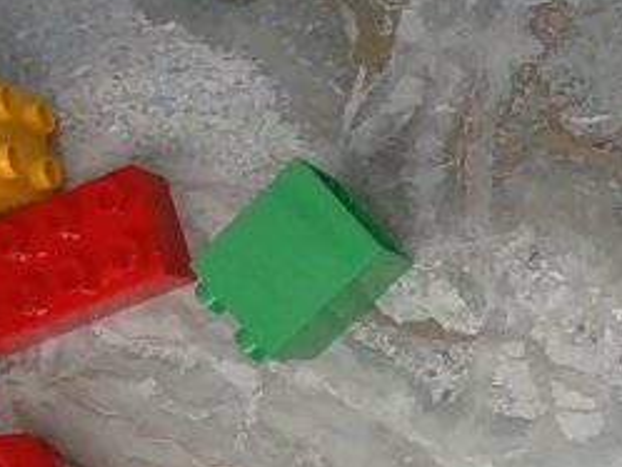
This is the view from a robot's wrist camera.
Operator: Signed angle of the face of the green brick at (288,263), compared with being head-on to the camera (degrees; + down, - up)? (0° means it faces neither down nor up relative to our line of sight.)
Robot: -7
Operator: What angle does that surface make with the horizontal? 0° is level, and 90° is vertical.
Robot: 0°
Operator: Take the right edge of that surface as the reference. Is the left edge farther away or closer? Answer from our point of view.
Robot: farther away
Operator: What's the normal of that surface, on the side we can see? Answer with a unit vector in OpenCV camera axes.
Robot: (-0.32, -0.15, -0.94)
